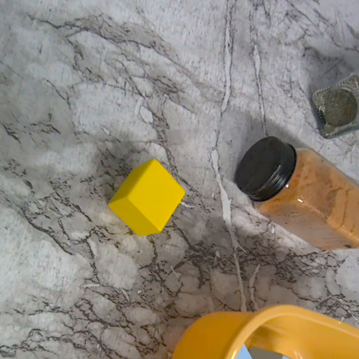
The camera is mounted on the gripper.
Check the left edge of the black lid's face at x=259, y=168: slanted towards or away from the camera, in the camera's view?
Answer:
away
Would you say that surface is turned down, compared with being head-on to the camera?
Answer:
nope
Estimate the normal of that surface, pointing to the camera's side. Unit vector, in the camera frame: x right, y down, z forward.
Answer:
x=-0.77, y=-0.42, z=-0.48
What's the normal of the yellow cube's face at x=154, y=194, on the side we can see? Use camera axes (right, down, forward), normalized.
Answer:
x=0.55, y=-0.16, z=-0.82
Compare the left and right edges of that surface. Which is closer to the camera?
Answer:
left
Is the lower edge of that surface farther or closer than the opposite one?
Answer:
closer
